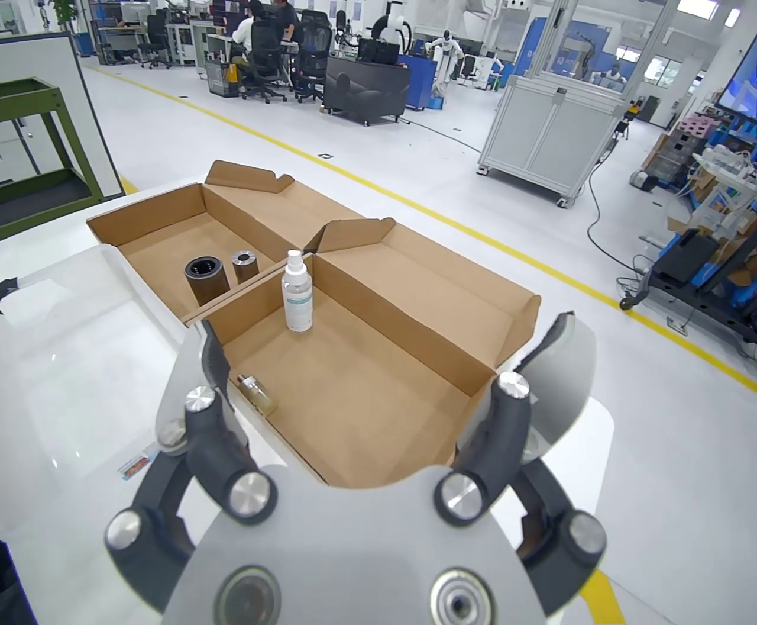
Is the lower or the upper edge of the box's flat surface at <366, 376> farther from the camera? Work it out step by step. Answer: Normal (right, down, forward): (0.14, -0.64, -0.76)
Result: Upper
